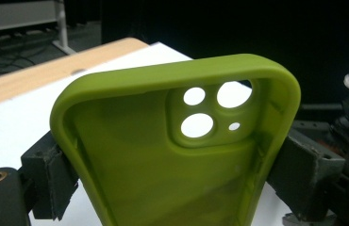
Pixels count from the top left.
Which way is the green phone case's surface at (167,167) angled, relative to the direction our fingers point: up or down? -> Down
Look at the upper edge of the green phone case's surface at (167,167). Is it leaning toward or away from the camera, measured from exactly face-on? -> Toward the camera
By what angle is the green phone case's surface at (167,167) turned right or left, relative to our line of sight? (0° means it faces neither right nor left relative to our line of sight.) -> Right by 12 degrees
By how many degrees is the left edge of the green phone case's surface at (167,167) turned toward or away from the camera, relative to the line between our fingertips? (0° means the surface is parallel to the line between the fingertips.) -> Toward the camera by 5 degrees
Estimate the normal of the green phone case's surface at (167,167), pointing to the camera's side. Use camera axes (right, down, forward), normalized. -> x=0.19, y=0.48, z=-0.86
